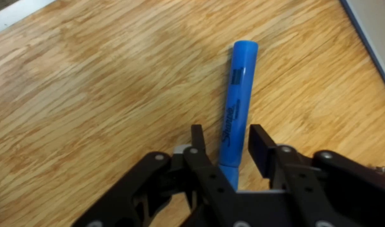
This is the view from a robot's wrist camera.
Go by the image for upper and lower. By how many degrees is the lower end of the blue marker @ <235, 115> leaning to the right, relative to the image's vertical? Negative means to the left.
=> -9
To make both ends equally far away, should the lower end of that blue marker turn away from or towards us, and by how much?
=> Turn it 1° away from us
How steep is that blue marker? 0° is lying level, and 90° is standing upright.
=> 3°
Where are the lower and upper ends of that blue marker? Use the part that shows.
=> <224, 187> and <247, 40>
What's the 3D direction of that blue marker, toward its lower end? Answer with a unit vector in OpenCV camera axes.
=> (-0.15, 0.99, 0.00)
